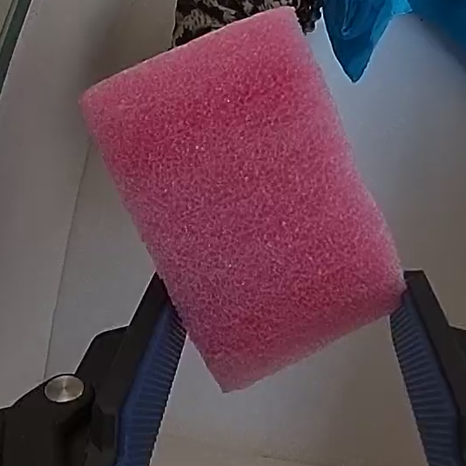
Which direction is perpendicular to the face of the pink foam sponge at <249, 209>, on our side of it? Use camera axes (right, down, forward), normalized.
x=0.04, y=0.17, z=-0.98
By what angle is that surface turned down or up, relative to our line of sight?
Down by 7 deg
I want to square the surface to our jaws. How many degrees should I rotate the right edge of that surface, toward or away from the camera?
Turn it toward the camera by 7 deg
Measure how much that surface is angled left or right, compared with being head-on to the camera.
Right by 4 deg
